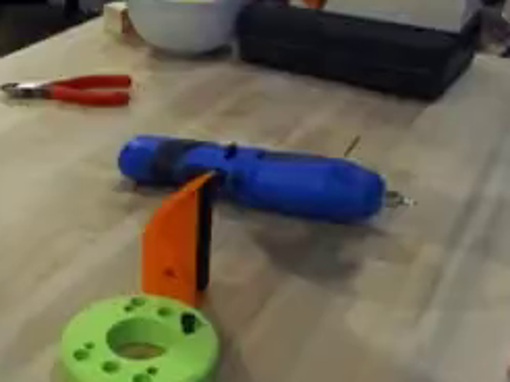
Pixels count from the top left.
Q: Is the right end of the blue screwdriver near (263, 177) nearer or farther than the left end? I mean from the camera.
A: Nearer.
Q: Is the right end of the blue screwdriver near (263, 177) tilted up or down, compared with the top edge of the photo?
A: Down.
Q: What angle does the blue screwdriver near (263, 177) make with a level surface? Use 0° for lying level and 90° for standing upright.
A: 0 degrees.
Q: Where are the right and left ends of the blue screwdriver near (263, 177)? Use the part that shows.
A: (410, 207) and (121, 148)
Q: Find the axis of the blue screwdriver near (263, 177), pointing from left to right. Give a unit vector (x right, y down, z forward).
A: [0.95, 0.21, -0.24]
